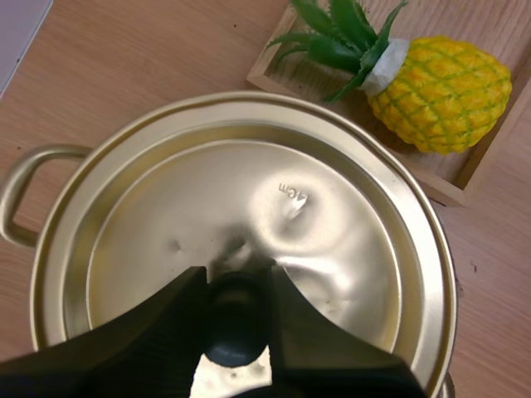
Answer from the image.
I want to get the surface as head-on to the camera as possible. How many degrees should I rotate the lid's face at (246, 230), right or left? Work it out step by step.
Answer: Normal (right, down, forward): (-0.03, 0.05, -1.00)
Result: turn it right by 5°
